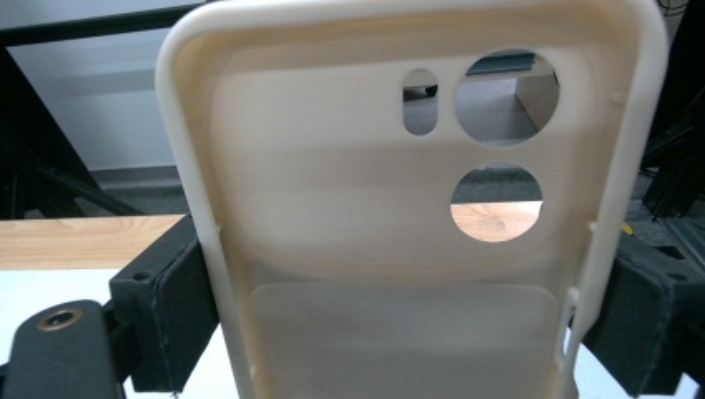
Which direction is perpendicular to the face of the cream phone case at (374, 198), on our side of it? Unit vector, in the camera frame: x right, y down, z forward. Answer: x=-0.05, y=0.42, z=-0.91
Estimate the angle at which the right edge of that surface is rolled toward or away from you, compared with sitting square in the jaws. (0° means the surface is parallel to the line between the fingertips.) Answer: 3° toward
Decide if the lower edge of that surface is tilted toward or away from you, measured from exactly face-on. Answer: Away
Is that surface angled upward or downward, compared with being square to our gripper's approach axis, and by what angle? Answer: 7° down
